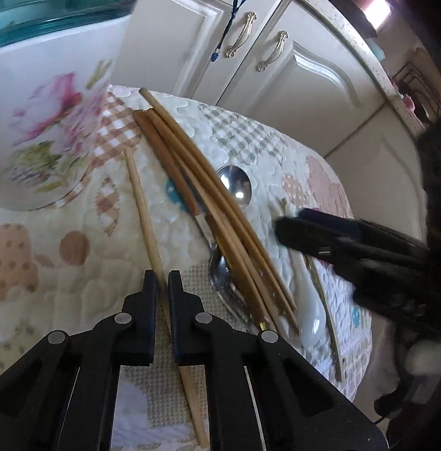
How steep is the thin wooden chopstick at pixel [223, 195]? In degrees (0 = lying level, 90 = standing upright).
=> 3°
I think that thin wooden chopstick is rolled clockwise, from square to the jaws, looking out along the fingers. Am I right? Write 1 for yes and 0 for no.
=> 0
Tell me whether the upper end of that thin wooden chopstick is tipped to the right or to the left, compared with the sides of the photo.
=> left
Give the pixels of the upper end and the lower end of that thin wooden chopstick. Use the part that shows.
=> [140, 89] and [290, 312]
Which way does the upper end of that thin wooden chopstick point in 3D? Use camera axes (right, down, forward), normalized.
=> x=-0.54, y=-0.84, z=-0.01
